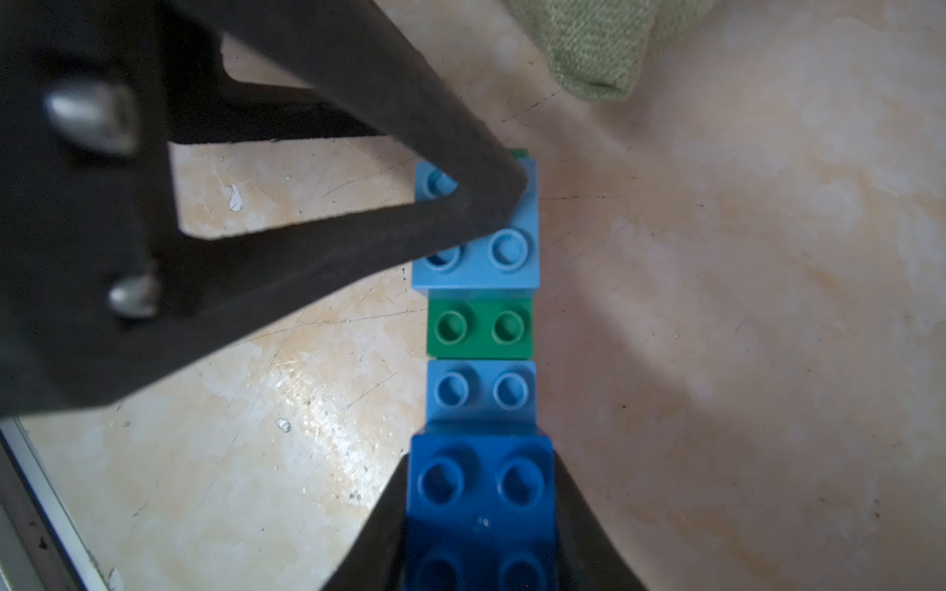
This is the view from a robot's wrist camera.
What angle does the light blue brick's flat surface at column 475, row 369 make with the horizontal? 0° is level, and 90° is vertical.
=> 4°.
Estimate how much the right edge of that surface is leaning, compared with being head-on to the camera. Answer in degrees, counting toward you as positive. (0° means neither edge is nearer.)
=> 0
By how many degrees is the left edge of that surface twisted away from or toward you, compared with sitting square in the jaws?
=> 0°.
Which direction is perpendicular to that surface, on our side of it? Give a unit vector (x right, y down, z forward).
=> x=-0.01, y=-0.23, z=-0.97
